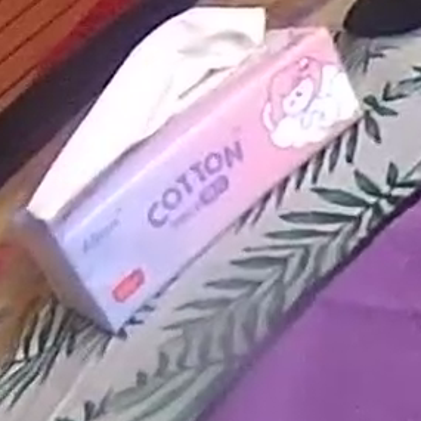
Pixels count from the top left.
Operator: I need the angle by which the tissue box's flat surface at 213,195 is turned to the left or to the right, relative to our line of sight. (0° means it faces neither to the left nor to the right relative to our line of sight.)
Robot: right by 24°
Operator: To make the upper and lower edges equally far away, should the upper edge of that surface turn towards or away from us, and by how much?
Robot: turn it away from us by 7°
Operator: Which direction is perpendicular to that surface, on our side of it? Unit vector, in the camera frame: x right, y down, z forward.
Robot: (0.41, 0.12, -0.90)
